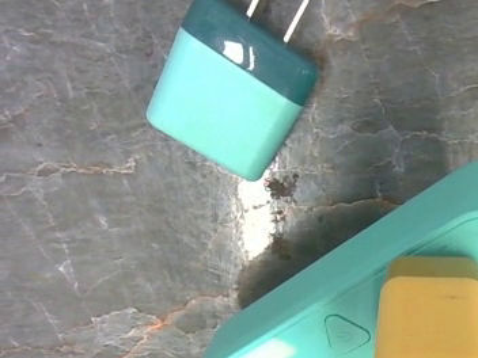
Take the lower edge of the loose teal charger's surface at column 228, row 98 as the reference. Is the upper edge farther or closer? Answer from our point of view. closer
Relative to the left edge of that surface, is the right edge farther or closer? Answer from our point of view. closer
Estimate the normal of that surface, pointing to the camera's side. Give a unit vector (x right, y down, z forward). (-0.17, 0.28, -0.95)
